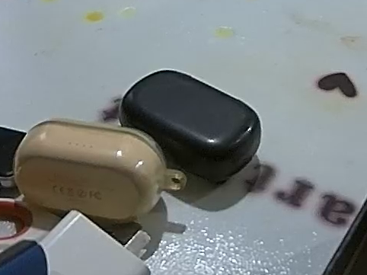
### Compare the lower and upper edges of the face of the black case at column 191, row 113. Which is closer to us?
Lower.

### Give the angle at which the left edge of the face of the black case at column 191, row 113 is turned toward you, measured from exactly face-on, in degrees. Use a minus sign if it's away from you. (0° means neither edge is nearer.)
-1

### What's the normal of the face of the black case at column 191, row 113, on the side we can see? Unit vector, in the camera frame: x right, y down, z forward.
x=-0.02, y=-0.72, z=-0.69

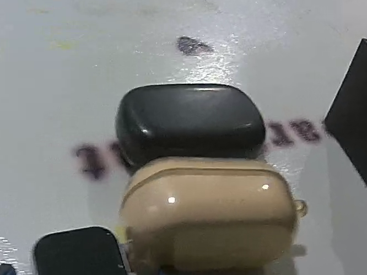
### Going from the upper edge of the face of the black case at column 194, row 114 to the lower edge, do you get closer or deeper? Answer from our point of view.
Closer.

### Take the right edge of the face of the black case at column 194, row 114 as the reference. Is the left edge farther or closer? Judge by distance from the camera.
Closer.

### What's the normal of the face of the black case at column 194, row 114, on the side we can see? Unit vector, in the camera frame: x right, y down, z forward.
x=0.20, y=-0.69, z=-0.69

